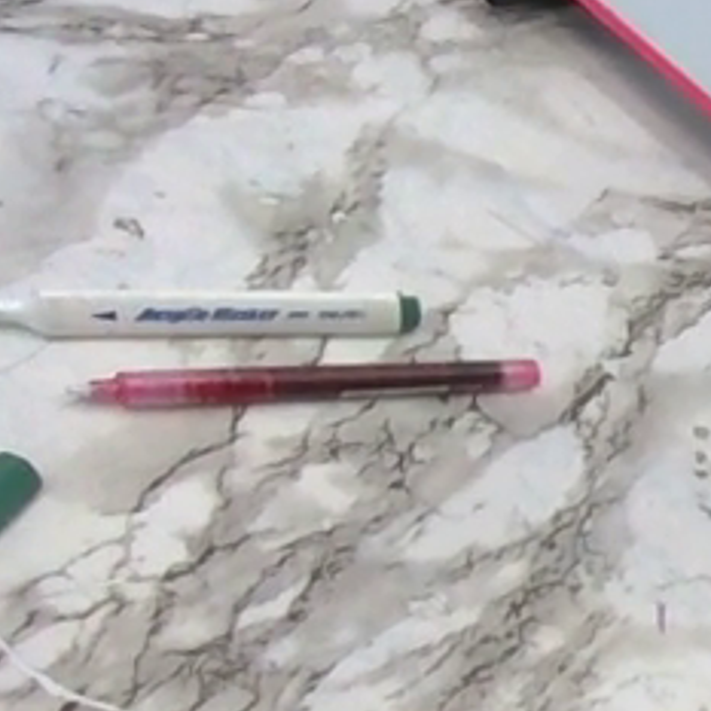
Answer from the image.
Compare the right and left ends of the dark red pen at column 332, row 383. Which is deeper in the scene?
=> right
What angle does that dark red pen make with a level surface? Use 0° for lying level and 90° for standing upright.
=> 1 degree
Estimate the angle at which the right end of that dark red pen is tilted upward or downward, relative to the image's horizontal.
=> up by 2 degrees
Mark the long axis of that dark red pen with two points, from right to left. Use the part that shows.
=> column 539, row 375 and column 88, row 390
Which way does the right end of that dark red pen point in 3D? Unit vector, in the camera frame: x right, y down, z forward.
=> [0.95, -0.08, 0.32]
